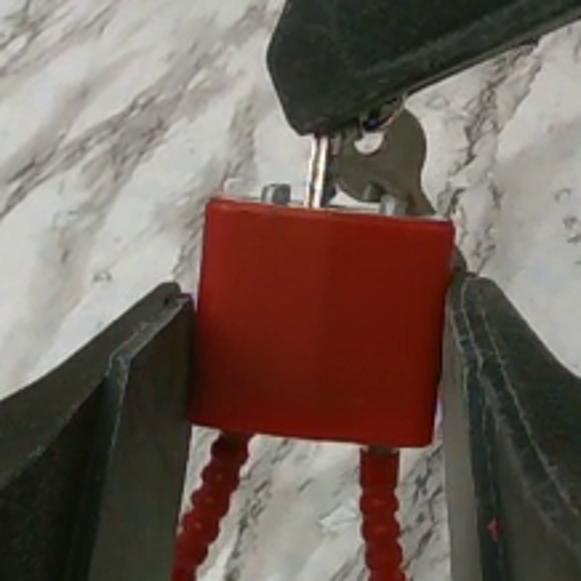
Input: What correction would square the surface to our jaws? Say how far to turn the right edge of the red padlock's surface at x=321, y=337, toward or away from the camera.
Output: 0°
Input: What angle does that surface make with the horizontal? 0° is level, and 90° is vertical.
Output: 51°
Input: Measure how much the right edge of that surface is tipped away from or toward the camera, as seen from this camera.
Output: Toward the camera by 2°
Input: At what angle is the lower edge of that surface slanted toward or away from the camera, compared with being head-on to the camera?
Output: Away from the camera by 10°
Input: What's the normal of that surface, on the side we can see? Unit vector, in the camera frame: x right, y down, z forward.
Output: (-0.06, 0.12, -0.99)
